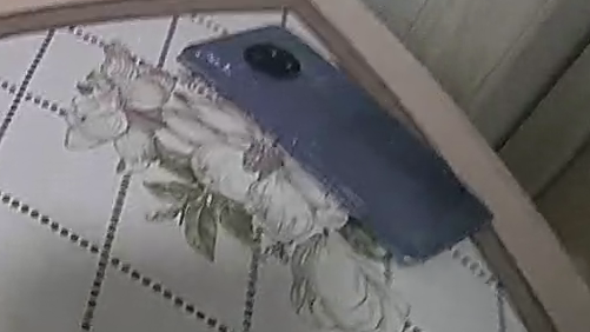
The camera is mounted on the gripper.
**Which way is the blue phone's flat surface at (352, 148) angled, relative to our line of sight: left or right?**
right

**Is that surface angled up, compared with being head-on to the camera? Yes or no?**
yes

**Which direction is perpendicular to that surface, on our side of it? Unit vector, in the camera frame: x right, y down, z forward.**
(0.33, -0.67, -0.67)

